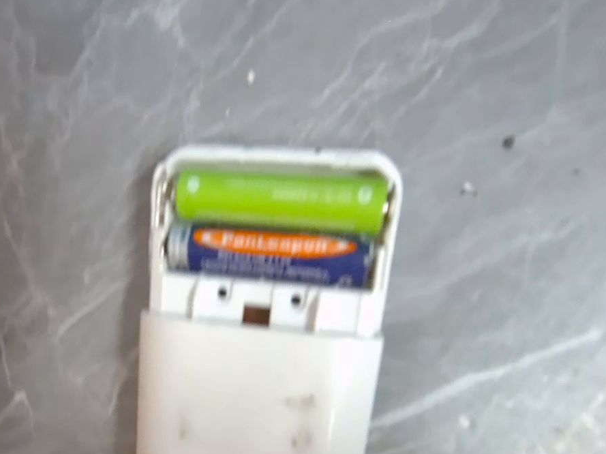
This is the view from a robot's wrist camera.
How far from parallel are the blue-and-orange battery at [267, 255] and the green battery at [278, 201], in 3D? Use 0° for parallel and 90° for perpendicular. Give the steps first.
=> Ends: right [373, 265]; left [166, 245]
Axis, left to right (right, down, forward): [0.99, 0.10, -0.06]
Other ends: right [387, 209]; left [174, 193]
Other axis, left to right: [0.99, 0.10, -0.05]
Result: 1°
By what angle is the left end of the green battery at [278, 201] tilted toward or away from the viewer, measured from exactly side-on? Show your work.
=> Ends: left [174, 193]; right [387, 209]
Axis, right to left (right, down, forward): [-0.99, -0.10, 0.05]
Result: away from the viewer by 6°
